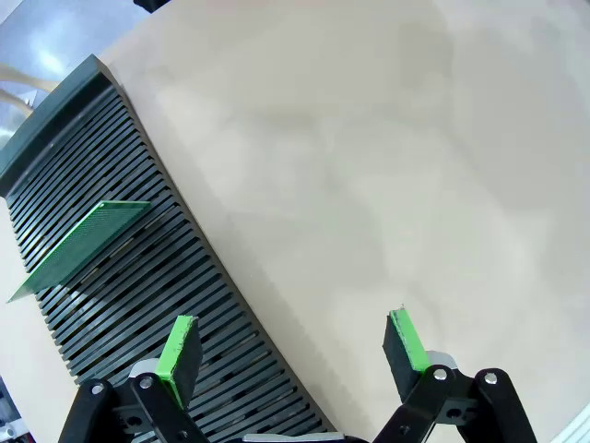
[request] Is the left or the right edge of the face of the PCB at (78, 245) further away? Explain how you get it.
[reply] Normal (right, down, forward): [0.57, 0.82, 0.02]
Result: right
